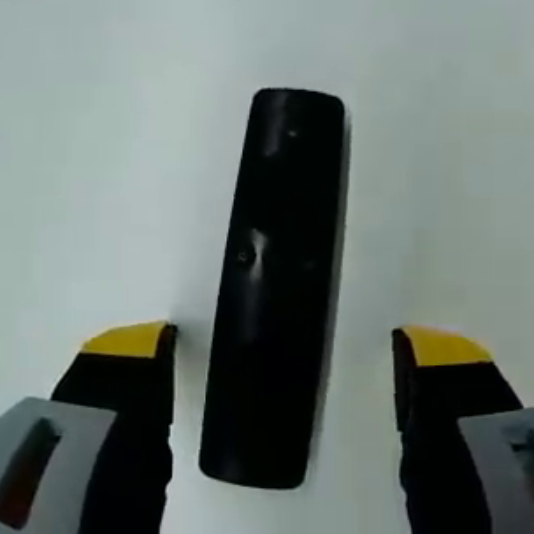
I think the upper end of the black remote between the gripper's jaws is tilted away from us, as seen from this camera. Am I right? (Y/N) Y
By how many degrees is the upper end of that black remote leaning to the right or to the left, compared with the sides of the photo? To the right by 7°
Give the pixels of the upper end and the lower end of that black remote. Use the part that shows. x=298, y=89 and x=251, y=486
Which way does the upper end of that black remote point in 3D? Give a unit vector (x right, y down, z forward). x=0.12, y=-0.98, z=0.17
